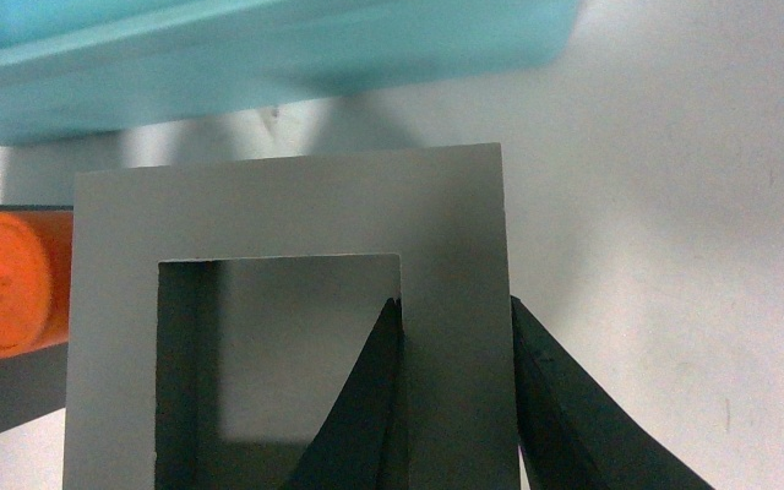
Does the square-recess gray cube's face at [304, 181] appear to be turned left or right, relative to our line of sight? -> Left
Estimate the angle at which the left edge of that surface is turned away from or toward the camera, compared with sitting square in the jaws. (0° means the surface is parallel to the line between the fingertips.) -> Away by 8°
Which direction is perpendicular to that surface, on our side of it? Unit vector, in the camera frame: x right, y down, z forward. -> x=-0.13, y=-0.02, z=-0.99
